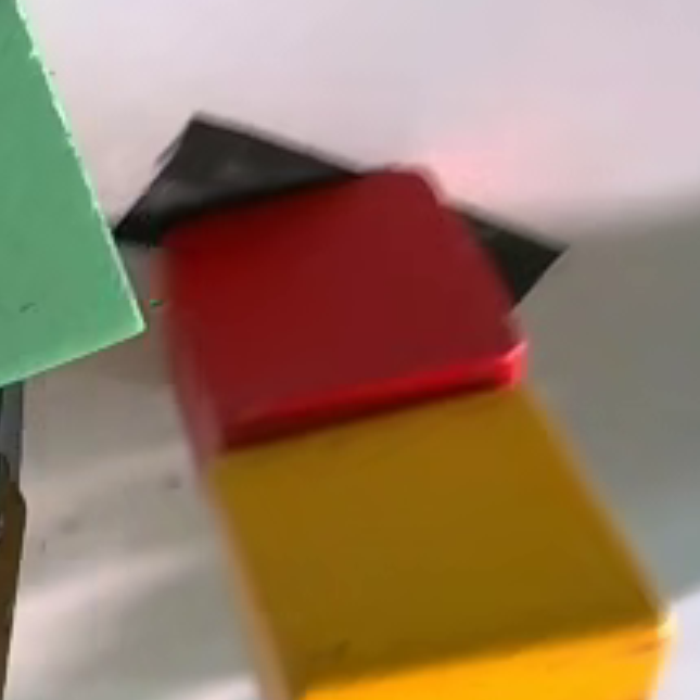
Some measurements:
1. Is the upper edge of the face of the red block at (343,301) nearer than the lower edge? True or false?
false
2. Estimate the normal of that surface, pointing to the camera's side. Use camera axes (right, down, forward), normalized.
[0.00, -0.67, -0.74]
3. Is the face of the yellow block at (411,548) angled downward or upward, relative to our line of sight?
upward
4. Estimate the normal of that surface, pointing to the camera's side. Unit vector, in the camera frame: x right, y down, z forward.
[-0.01, -0.66, -0.75]
